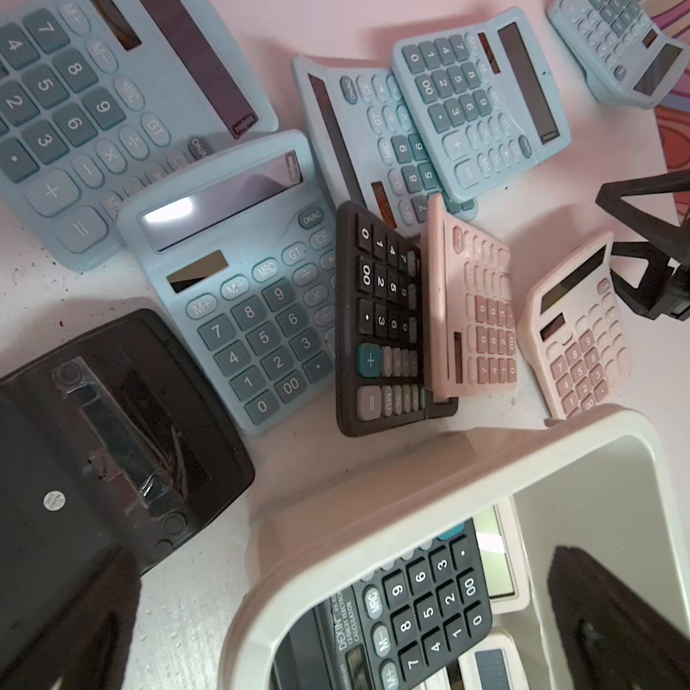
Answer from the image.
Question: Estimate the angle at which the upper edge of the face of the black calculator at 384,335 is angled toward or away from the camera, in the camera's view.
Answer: 4° away.

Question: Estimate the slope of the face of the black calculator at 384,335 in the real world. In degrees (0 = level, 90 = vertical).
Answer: 28°.

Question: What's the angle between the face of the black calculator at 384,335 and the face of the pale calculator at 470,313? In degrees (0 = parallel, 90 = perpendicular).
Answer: 6°.

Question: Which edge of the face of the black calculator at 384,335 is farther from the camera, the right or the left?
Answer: Right.

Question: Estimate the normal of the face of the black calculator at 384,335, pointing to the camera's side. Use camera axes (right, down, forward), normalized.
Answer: x=0.76, y=-0.02, z=-0.65

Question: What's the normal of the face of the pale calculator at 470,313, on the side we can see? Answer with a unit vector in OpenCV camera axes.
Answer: x=0.68, y=-0.05, z=-0.73

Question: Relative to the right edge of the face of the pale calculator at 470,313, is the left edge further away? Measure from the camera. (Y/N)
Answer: N

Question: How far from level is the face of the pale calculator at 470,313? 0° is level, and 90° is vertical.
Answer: 22°.

